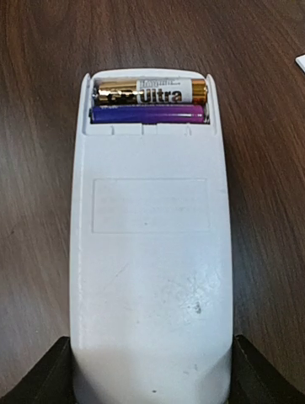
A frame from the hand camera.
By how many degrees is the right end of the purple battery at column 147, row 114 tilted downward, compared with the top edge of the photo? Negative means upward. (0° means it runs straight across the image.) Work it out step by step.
Ends: right column 204, row 114; left column 91, row 115
Result: 0
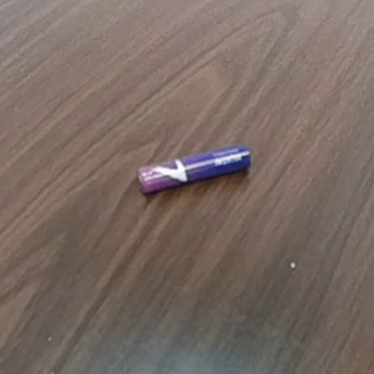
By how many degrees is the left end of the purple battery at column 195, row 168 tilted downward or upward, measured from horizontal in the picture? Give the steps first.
Ends: left column 139, row 183; right column 250, row 155
Result: down by 14 degrees
